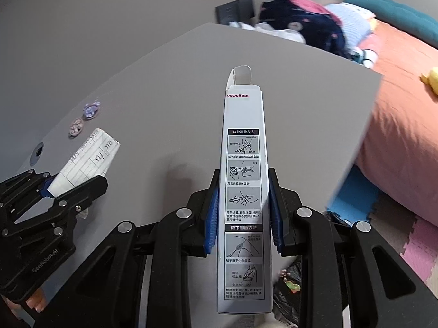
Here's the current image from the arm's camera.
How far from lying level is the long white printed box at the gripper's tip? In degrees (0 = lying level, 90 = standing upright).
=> 5 degrees
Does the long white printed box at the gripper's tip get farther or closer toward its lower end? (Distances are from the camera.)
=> closer
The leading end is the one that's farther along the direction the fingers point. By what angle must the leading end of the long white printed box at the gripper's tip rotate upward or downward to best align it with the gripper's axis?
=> turn it 39 degrees down
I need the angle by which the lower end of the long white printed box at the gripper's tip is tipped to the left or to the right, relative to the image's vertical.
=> 2 degrees right
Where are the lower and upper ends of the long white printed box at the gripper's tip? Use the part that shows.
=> <248, 313> and <241, 66>
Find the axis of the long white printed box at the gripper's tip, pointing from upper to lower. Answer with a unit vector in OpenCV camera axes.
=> (-0.04, 0.91, -0.42)
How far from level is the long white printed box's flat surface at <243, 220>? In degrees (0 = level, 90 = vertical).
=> 6 degrees
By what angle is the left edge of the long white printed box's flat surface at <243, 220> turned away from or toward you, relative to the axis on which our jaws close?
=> 1 degree away
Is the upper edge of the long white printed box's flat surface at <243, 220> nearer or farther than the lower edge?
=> farther
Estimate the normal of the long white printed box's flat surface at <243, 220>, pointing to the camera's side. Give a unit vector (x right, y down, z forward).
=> (-0.12, -0.43, -0.89)
